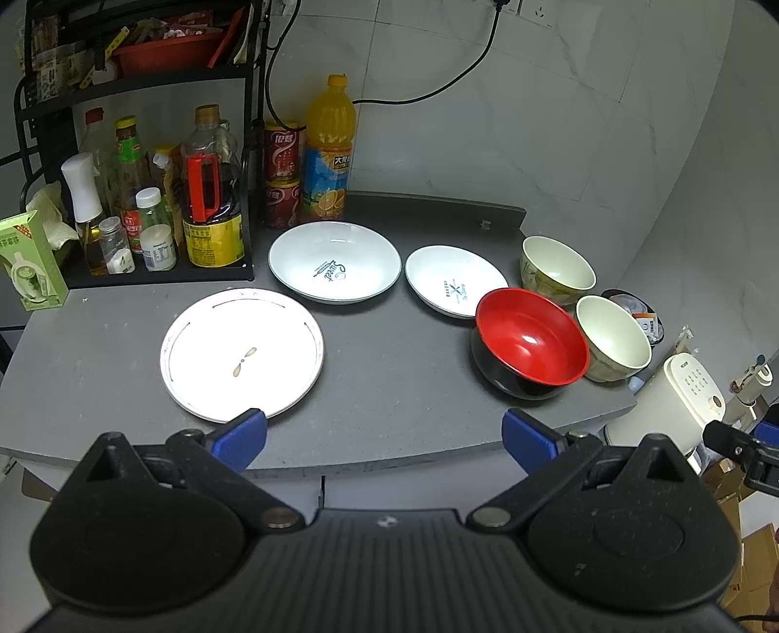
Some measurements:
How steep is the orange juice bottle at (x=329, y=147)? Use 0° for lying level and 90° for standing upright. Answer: 83°.
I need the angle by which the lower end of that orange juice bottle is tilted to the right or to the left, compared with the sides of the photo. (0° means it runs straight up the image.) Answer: 6° left.
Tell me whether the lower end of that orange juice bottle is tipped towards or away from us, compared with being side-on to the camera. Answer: Away.
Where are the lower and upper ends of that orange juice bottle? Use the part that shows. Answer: (x=322, y=222) and (x=338, y=74)
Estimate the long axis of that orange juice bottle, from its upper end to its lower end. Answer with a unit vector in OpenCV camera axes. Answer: [-0.16, 0.78, 0.61]
